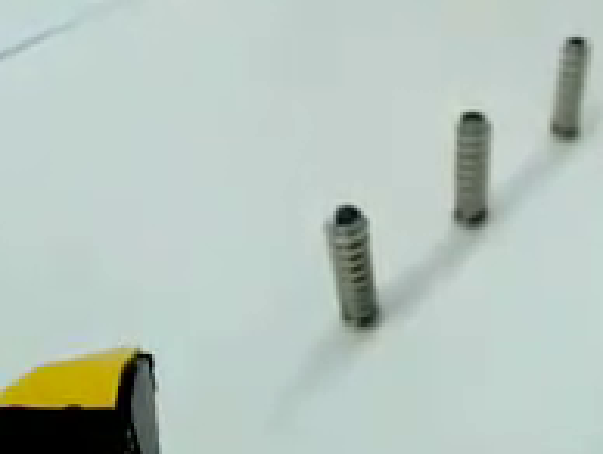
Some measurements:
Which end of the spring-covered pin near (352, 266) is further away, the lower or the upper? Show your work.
Ends: upper (345, 206); lower (361, 326)
Axis, lower to upper (right, down, forward): x=-0.12, y=-0.71, z=-0.69
Result: Lower
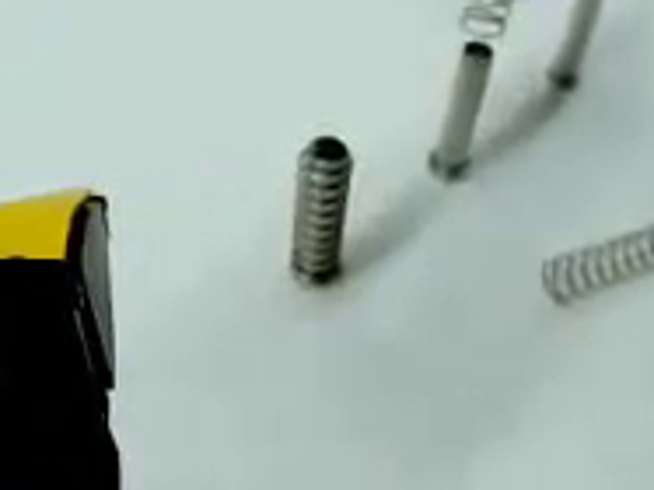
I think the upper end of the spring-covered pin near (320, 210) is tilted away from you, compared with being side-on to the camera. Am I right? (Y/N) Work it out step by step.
Ends: upper (328, 137); lower (313, 284)
Axis, lower to upper (right, down, forward): x=0.07, y=-0.63, z=-0.77
Result: N
